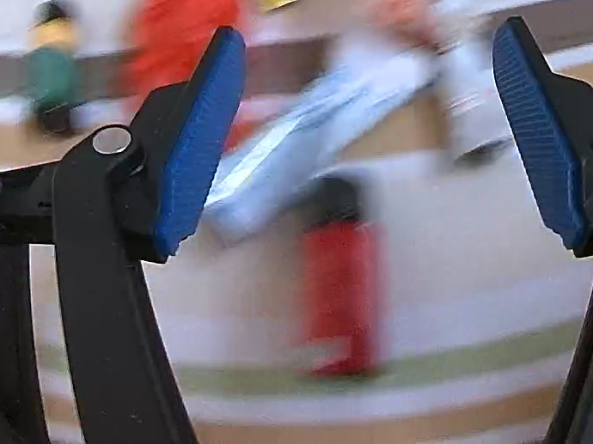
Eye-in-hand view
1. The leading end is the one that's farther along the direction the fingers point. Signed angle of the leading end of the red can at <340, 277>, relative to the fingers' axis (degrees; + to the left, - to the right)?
3
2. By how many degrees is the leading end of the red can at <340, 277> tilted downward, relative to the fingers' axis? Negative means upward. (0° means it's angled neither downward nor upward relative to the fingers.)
-21
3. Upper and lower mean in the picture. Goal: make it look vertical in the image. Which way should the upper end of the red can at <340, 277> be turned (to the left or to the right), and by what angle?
turn it to the right by 2°
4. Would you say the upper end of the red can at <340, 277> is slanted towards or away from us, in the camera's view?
away from us
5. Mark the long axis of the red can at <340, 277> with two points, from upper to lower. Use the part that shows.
<337, 175> and <344, 376>
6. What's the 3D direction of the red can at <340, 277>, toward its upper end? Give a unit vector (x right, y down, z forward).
[0.03, -0.95, 0.32]
